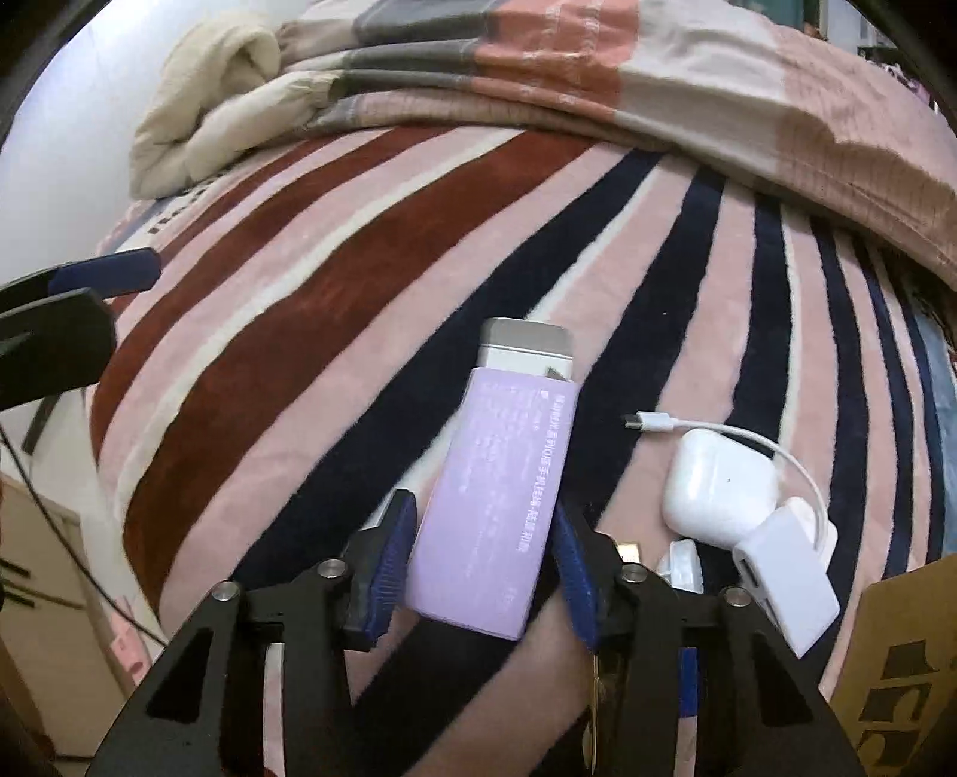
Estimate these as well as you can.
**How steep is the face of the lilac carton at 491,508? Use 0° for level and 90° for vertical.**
3 degrees

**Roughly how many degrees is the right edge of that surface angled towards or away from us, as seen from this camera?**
3 degrees towards us

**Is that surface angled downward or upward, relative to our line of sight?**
Upward

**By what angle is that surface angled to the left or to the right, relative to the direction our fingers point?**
8 degrees to the left

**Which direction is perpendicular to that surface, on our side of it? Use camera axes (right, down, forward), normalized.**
[-0.09, -0.48, -0.87]

